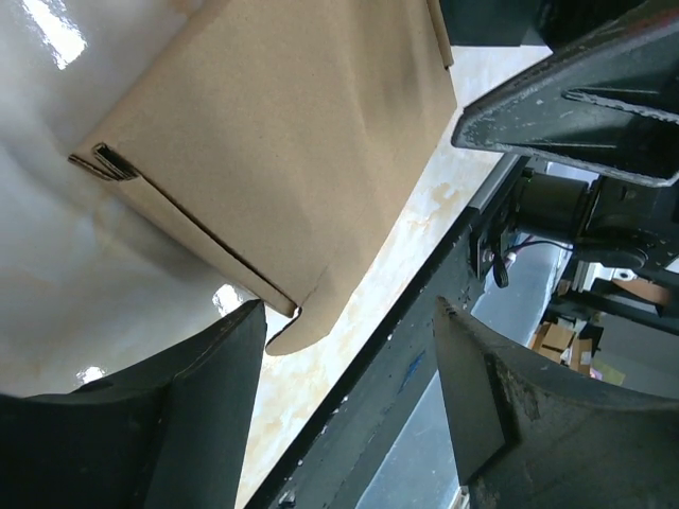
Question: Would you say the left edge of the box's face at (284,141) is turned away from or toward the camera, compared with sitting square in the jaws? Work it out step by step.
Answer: Normal (right, down, forward): x=0.74, y=0.23, z=-0.64
Line between the fingertips: x=1.00, y=0.00, z=-0.03
Result: toward

